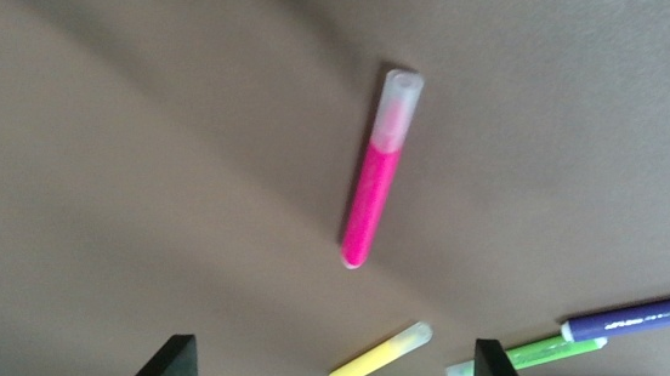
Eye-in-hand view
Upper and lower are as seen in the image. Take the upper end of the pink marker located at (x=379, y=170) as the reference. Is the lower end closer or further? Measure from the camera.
Further
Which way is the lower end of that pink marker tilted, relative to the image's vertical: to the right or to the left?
Left
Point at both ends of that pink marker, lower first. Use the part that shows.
(x=350, y=269) and (x=408, y=71)
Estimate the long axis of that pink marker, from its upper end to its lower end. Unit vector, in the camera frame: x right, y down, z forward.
(-0.14, 0.67, 0.73)
